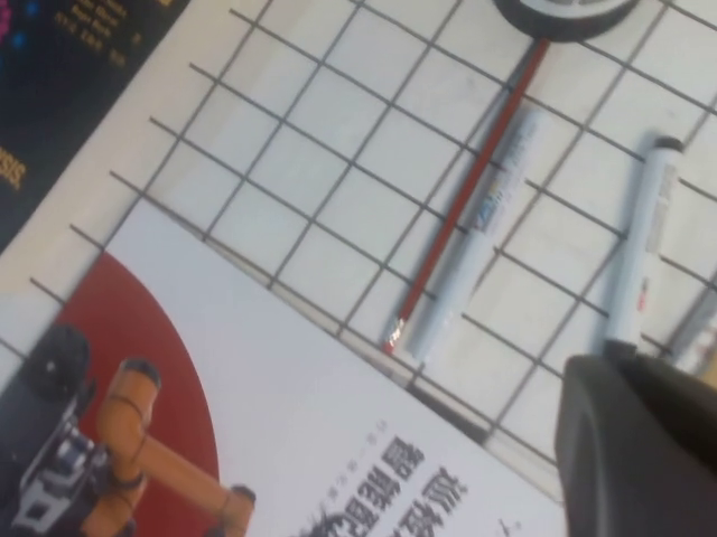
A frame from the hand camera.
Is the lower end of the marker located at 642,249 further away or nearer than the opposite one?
nearer
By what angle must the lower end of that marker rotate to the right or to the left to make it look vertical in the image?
turn it 13 degrees right
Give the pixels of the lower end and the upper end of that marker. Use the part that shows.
616,357 and 668,137
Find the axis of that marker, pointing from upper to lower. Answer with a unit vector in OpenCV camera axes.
x=-0.25, y=0.96, z=-0.09
